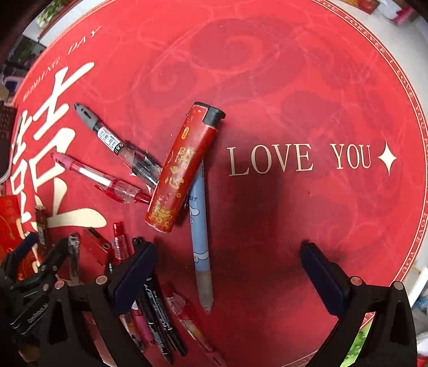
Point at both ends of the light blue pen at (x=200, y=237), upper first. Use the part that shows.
(x=196, y=161) and (x=207, y=312)

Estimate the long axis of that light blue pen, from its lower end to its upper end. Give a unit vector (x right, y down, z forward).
(-0.02, -1.00, -0.08)

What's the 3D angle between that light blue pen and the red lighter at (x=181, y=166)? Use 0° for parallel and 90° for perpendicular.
28 degrees

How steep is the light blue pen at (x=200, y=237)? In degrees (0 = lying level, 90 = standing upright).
2 degrees

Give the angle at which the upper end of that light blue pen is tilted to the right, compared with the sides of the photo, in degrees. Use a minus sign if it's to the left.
-4

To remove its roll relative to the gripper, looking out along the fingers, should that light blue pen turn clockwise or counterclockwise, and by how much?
turn it CW by 1 degree

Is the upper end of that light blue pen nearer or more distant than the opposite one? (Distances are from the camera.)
nearer

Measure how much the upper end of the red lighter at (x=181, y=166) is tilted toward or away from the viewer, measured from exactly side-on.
toward by 11 degrees

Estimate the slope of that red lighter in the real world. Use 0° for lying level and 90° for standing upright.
4 degrees

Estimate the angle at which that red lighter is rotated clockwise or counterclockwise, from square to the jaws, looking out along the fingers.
CW by 27 degrees

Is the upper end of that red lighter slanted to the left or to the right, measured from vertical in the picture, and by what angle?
right by 25 degrees

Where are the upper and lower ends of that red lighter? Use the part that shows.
(x=212, y=106) and (x=155, y=229)

